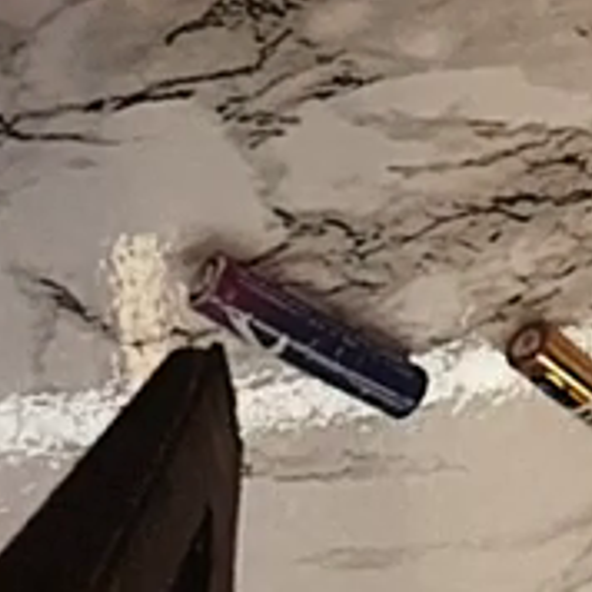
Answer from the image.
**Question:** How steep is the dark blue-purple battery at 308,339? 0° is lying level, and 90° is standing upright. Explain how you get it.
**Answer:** Ends: right 422,398; left 196,276
Axis, left to right (right, down, forward): (0.79, 0.45, 0.41)
Up: (0.21, 0.39, -0.90)
Result: 2°

